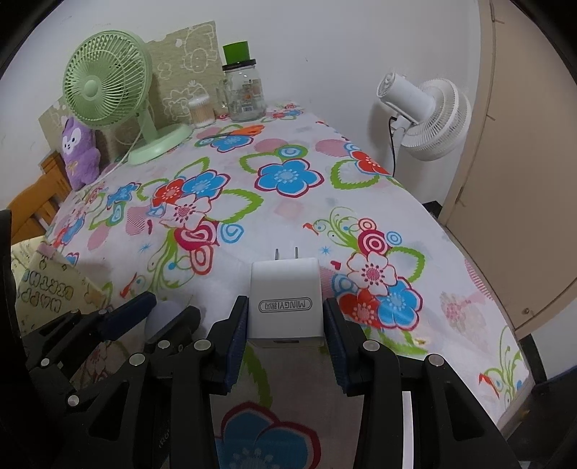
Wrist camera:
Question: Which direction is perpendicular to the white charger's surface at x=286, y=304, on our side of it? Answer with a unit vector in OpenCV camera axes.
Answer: [-0.10, -0.58, -0.81]

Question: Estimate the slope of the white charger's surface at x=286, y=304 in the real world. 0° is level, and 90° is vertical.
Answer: 7 degrees

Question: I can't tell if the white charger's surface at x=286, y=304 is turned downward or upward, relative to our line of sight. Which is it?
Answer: up

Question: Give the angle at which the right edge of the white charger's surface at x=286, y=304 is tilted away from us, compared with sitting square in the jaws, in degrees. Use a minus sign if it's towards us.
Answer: -6

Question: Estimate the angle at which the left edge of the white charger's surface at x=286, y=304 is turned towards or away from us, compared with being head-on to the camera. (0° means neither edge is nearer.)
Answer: away by 6 degrees

